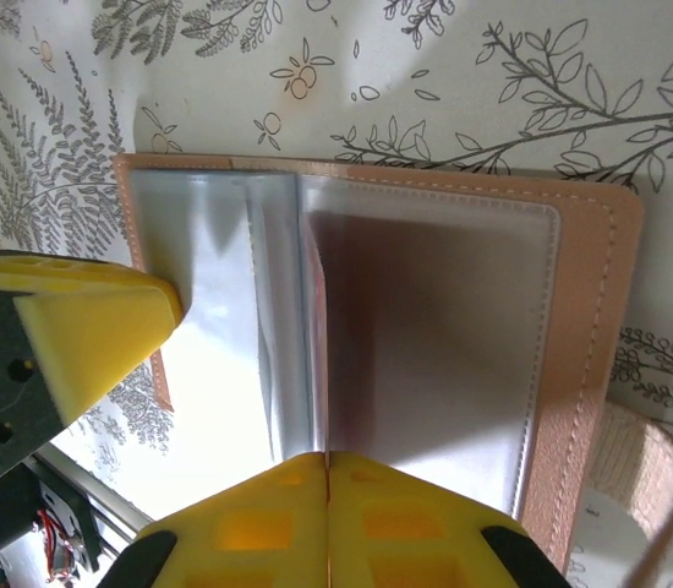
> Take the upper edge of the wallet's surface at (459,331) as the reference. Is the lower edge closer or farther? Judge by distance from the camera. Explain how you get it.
Normal (right, down, forward): x=-0.59, y=0.30, z=-0.75
Result: Farther
